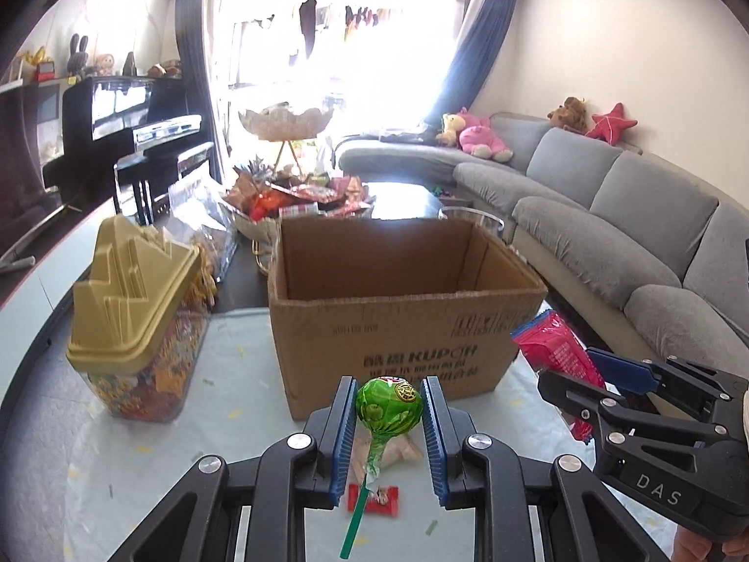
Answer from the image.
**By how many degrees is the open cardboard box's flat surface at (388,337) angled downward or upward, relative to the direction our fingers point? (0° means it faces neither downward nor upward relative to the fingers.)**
25° down

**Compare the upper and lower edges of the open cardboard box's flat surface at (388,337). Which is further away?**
lower

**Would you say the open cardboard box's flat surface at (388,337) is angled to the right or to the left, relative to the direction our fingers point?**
right

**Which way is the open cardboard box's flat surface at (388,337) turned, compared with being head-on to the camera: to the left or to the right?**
right

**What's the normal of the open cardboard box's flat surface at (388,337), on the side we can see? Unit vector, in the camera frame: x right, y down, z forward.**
[0.20, 0.56, -0.80]

